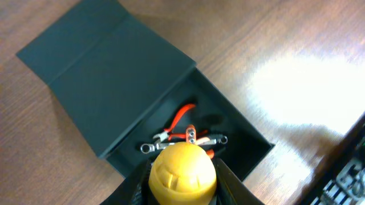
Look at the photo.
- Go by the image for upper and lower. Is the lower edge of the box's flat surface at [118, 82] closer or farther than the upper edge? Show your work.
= Normal (right, down, forward): [-0.21, -0.36, -0.91]
Result: closer
